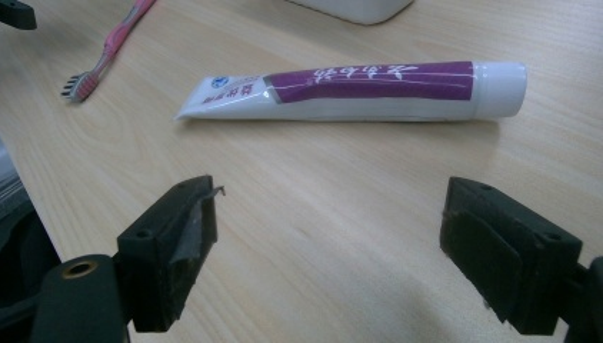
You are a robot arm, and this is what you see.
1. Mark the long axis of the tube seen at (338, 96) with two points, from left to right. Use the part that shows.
(174, 102) and (525, 90)
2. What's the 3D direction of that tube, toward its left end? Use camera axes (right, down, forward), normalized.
[-0.95, -0.04, 0.30]
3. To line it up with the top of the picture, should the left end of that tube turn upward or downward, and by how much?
turn it upward by 2°
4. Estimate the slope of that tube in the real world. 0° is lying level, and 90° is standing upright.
4°
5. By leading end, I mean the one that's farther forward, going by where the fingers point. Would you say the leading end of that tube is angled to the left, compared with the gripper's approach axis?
yes
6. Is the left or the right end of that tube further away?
the left end
